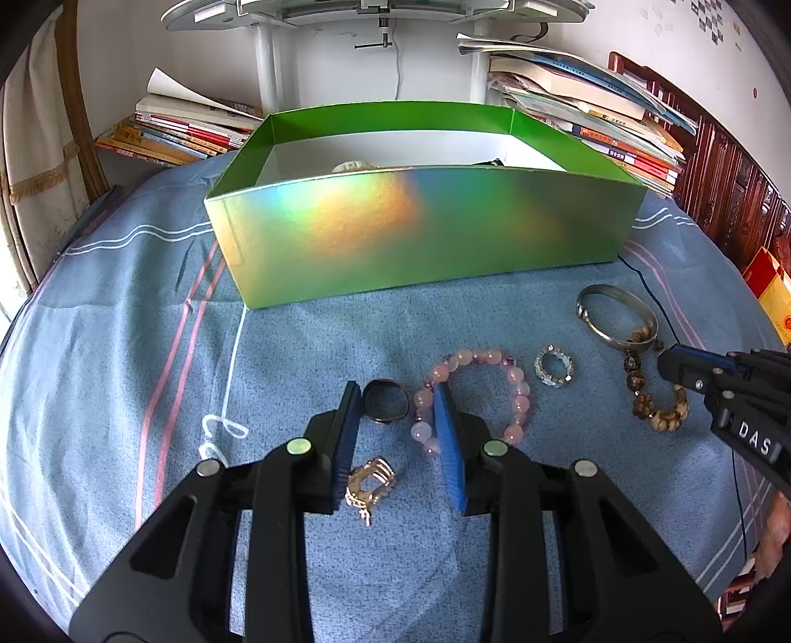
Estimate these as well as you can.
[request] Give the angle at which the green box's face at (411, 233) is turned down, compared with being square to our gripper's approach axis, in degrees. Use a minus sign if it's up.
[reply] 34
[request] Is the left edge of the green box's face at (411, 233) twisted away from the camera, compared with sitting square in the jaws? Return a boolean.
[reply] False
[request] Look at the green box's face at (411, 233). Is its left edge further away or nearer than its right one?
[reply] Nearer.
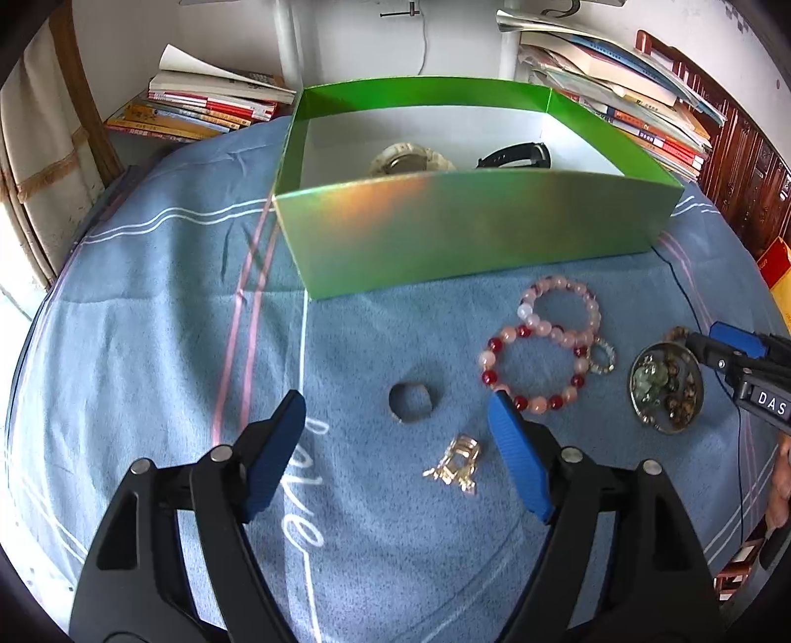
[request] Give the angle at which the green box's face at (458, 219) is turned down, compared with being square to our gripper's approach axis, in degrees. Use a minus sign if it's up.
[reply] 42
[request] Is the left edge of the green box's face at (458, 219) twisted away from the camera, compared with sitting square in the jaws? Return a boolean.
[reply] False
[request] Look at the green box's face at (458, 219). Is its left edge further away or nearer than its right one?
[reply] Nearer.
